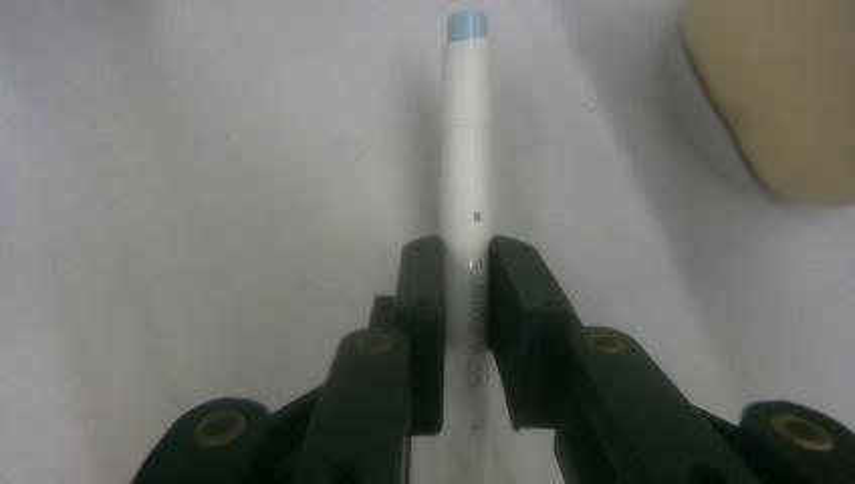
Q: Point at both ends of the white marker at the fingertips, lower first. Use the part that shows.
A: (465, 482) and (468, 11)
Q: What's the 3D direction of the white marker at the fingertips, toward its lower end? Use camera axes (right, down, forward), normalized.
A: (0.00, 1.00, 0.06)
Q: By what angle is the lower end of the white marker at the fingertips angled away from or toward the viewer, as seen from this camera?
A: away from the viewer by 5 degrees
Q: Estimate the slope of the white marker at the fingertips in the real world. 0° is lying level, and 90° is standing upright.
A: 10 degrees
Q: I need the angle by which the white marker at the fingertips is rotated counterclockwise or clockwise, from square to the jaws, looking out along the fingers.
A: 0 degrees
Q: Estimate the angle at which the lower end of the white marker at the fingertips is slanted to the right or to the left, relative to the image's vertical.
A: 0 degrees
